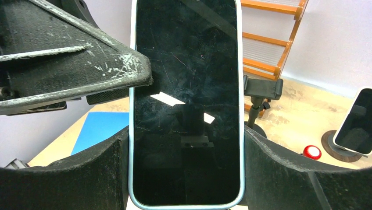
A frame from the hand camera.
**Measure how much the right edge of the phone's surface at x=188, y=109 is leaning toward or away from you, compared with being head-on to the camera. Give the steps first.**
Normal (right, down, forward): x=0.01, y=-0.09, z=-1.00
Result: 1° away from me

